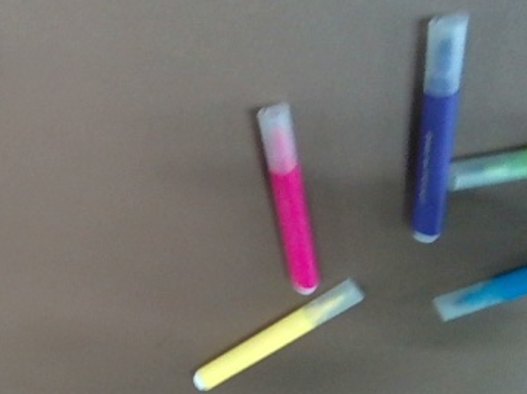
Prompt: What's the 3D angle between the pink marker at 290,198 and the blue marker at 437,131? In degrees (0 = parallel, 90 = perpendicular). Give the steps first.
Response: Ends: upper 272,105; lower 307,293
Axis, lower to upper (right, down, forward): x=-0.16, y=-0.79, z=-0.59
Other ends: upper 449,13; lower 425,242
Other axis, lower to upper: x=-0.07, y=-0.80, z=-0.59
Result: 5 deg

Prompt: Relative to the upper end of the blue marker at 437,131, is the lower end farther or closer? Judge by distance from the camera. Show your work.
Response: Ends: lower 425,242; upper 449,13
Axis, upper to lower (right, down, forward): x=0.07, y=0.80, z=0.59
Result: Farther

